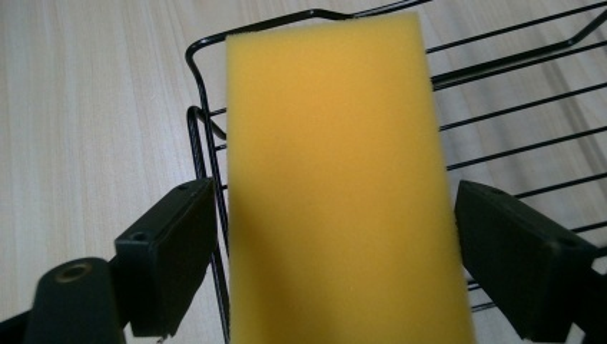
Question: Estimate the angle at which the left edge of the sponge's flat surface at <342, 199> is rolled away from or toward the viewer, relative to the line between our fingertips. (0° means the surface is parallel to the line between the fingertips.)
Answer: Away by 4 degrees

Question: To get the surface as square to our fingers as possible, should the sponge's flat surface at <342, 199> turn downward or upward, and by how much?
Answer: Turn it down by 30 degrees

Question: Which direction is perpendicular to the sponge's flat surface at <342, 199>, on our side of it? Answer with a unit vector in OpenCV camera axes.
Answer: x=-0.05, y=-0.20, z=-0.98

